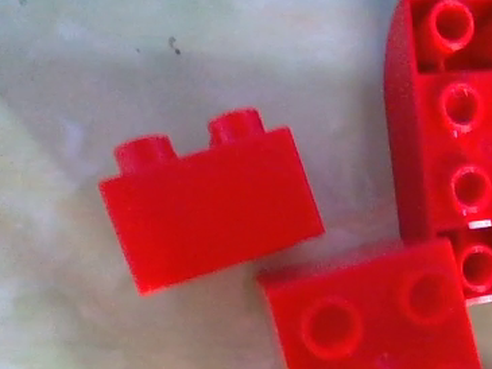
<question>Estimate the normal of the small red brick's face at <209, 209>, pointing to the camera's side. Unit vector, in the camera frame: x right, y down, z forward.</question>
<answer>x=0.05, y=-0.06, z=-1.00</answer>
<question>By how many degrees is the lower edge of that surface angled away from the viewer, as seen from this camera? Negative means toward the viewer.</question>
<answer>-1</answer>
